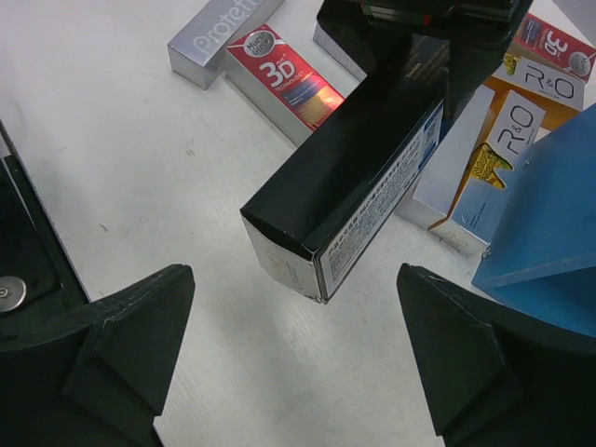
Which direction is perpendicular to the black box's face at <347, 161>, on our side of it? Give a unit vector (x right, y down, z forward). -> [-0.09, -0.52, -0.85]
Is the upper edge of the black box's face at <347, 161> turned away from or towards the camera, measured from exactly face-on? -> away
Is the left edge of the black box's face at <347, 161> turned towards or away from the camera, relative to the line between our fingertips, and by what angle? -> 6 degrees away
